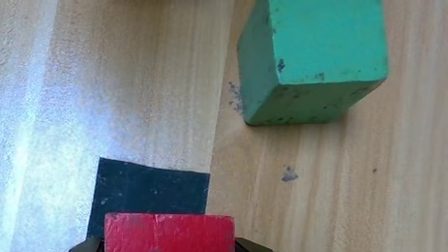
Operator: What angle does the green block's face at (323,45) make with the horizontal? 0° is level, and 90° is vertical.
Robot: 5°
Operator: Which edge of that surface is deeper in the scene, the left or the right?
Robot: right
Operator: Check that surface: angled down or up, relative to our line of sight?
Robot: up
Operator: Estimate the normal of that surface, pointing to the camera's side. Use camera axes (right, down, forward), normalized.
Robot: x=0.22, y=-0.29, z=-0.93
